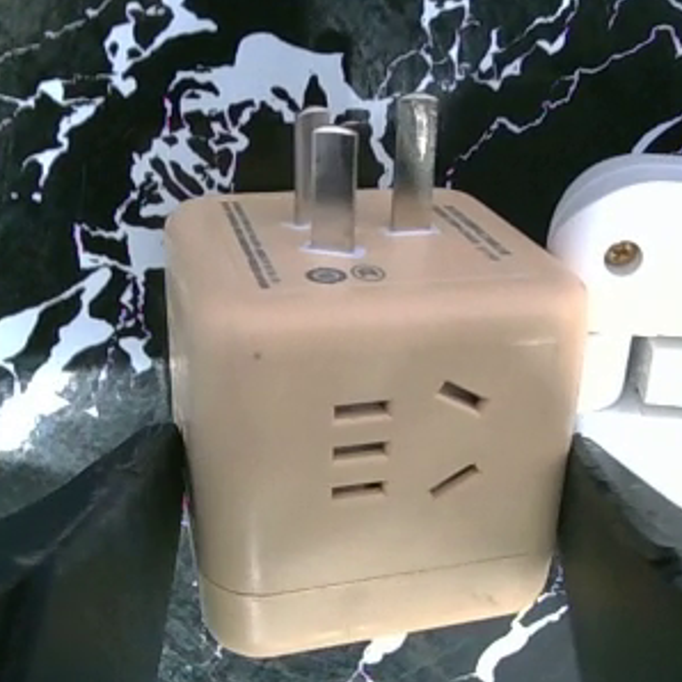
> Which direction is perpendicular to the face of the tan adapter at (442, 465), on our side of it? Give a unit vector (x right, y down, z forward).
x=0.22, y=0.39, z=-0.90
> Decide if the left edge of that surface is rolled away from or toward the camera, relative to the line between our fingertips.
toward
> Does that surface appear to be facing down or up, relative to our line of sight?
down
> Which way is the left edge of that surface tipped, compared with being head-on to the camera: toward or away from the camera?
toward
